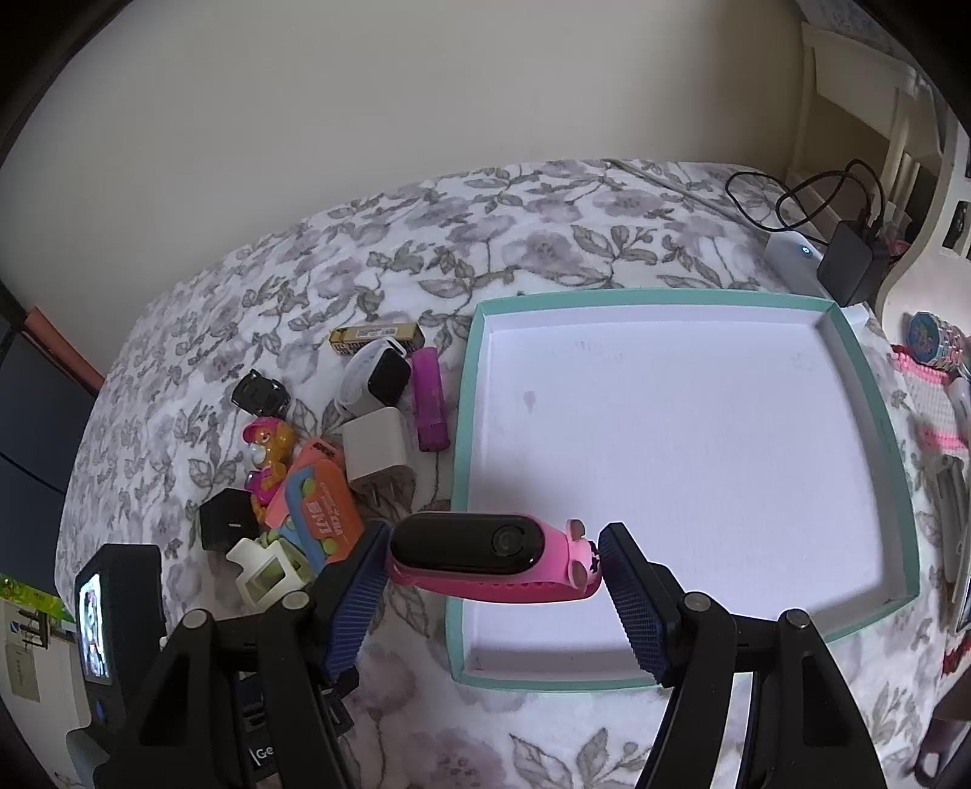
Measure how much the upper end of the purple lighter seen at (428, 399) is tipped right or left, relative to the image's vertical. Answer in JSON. {"direction": "left", "degrees": 6}
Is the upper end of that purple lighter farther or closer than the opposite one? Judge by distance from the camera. farther
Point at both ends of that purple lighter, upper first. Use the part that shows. (423, 347) and (434, 451)
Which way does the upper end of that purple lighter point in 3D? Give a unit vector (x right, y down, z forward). (-0.17, -0.82, 0.55)
